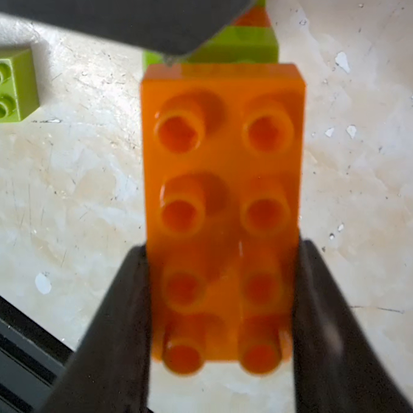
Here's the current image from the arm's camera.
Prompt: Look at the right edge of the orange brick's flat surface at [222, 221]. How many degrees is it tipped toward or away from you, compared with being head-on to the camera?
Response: toward me by 1°

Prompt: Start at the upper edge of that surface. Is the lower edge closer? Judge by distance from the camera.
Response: no

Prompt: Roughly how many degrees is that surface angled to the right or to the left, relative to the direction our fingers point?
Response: to the left by 1°

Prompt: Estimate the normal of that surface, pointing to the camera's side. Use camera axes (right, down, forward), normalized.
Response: x=-0.05, y=0.54, z=-0.84

